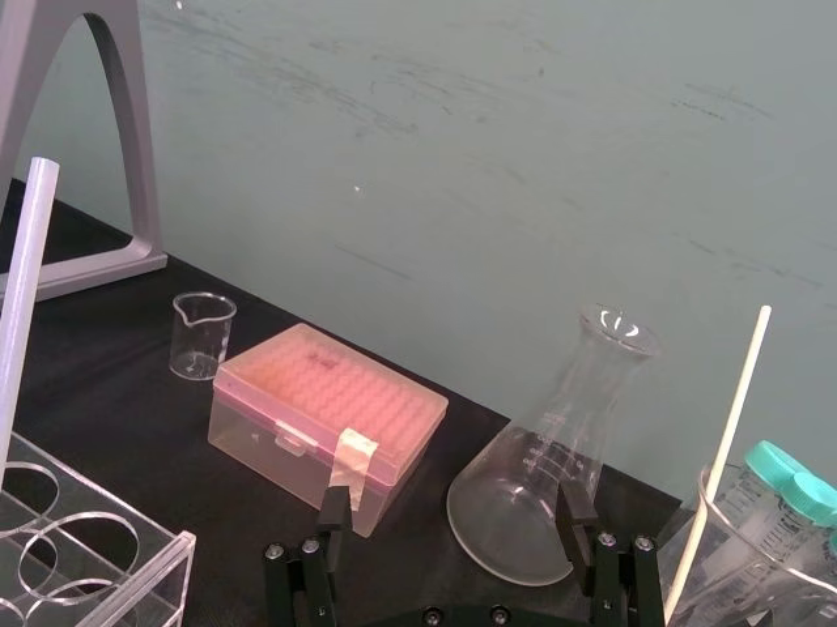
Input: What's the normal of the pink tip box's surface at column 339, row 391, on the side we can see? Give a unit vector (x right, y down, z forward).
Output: x=0.33, y=-0.84, z=-0.43
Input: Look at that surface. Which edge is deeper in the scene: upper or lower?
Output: upper
